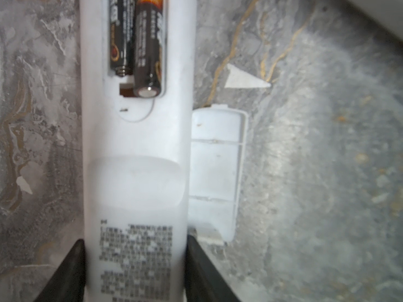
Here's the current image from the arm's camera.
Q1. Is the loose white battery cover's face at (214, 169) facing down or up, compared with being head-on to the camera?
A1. down

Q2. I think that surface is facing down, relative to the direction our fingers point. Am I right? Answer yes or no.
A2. no

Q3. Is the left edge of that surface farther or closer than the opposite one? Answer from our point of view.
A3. closer

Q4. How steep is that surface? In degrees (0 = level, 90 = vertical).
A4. 1°

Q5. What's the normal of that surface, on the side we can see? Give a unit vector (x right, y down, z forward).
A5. (0.13, 0.16, -0.98)

